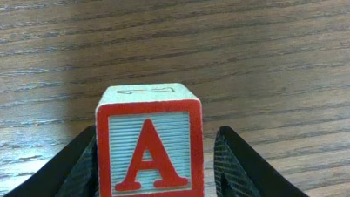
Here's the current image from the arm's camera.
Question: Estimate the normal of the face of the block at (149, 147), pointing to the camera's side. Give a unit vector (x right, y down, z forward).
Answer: x=0.16, y=0.13, z=-0.98

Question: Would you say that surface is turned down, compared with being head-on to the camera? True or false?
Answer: True.

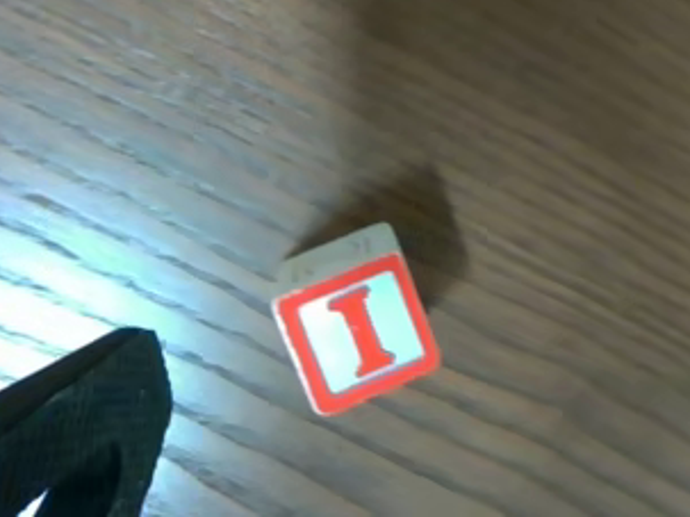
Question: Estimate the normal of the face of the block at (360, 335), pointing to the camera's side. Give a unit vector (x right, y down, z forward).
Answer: x=0.04, y=0.26, z=-0.96

